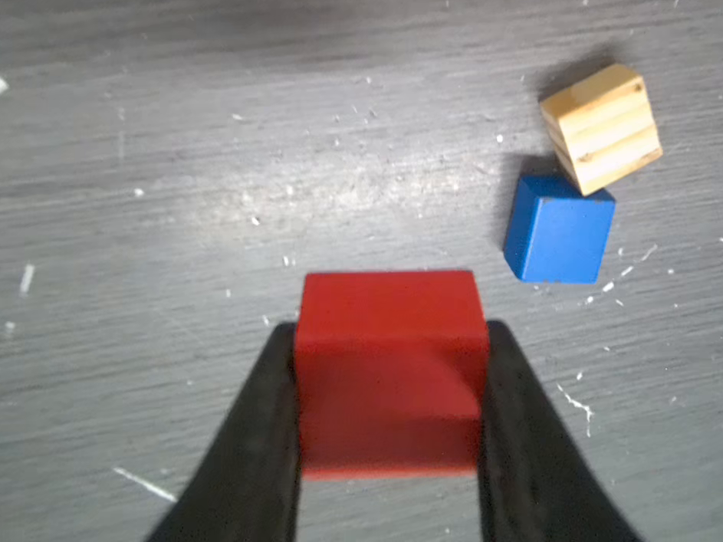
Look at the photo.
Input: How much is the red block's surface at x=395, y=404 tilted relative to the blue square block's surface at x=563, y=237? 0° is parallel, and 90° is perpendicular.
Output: 10°.
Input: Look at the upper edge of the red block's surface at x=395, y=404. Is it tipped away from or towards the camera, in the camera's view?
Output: Towards.
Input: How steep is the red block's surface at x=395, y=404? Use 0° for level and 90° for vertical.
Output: 11°.
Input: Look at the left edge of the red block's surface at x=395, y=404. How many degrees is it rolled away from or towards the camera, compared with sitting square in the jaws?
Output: 1° towards.
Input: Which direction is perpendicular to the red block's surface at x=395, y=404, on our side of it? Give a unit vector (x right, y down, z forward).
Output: x=-0.02, y=0.49, z=-0.87
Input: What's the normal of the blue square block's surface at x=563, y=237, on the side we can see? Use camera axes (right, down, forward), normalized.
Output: x=0.13, y=0.57, z=-0.81
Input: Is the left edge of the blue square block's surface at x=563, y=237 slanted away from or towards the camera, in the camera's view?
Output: Towards.
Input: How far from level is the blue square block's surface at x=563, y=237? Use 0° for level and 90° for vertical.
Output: 1°.
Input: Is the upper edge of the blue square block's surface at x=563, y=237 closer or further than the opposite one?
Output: Closer.
